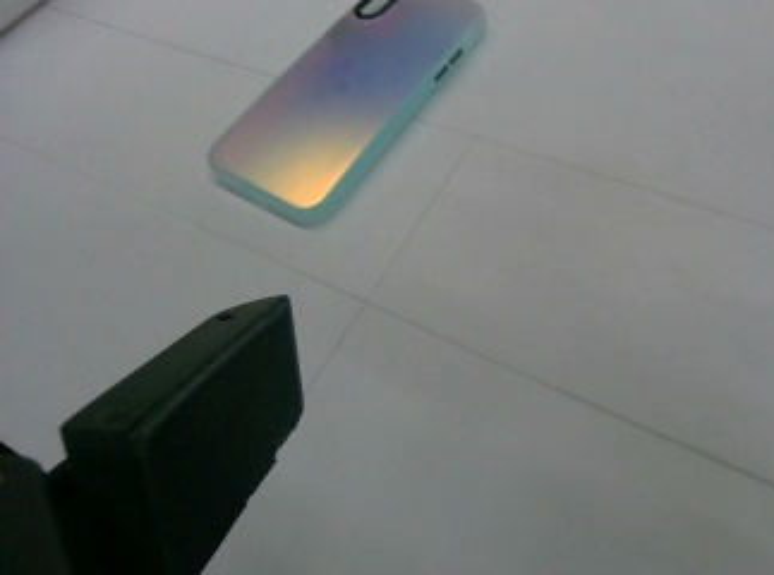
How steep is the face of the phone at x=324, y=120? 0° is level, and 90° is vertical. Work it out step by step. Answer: Normal (right, down, forward): [-0.33, -0.42, -0.84]
Up: [-0.32, -0.44, -0.84]
Result: 1°.
